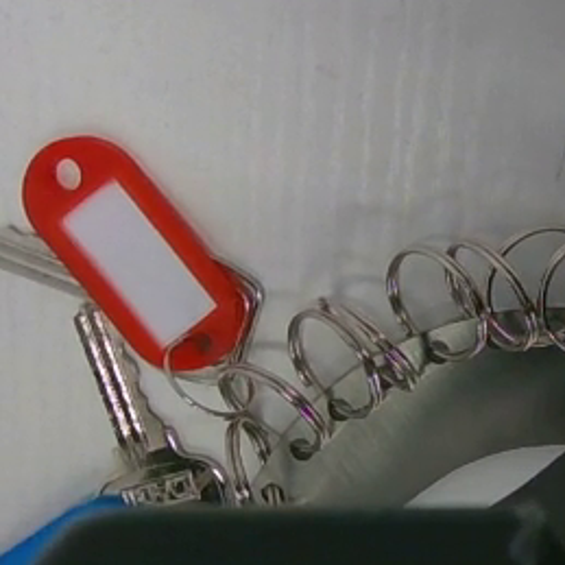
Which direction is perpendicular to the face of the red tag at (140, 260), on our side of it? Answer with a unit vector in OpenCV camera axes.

(-0.44, 0.19, -0.88)

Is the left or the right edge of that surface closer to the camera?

Right

